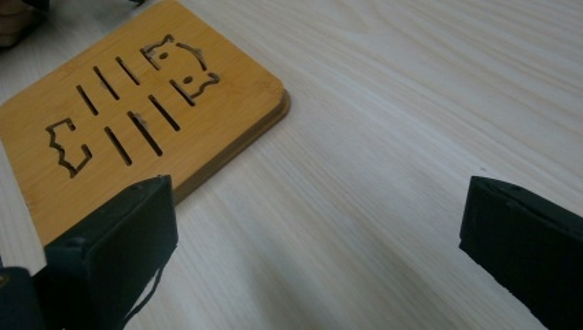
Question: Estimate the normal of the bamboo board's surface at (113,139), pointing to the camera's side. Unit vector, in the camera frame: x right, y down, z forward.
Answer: [-0.16, -0.44, -0.89]

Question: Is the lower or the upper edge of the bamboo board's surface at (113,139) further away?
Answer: upper

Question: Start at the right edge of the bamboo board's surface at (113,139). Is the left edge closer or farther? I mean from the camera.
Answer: farther

